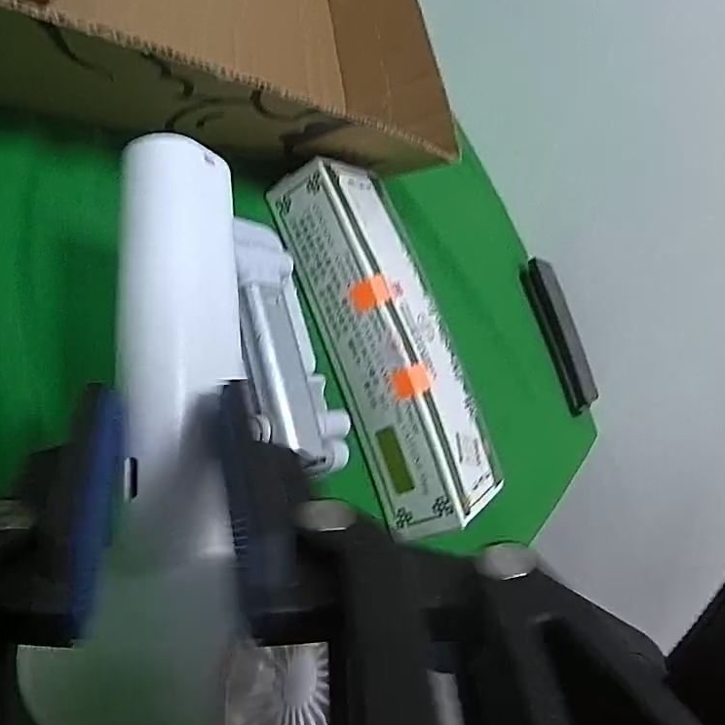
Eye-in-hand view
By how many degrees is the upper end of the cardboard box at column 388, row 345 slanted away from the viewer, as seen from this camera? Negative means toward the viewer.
7
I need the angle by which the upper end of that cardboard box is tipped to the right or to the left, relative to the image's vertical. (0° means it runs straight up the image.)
21 degrees to the left.
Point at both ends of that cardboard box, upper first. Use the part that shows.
column 311, row 162 and column 452, row 532
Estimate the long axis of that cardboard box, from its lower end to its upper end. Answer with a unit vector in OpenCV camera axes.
x=-0.36, y=-0.93, z=0.10
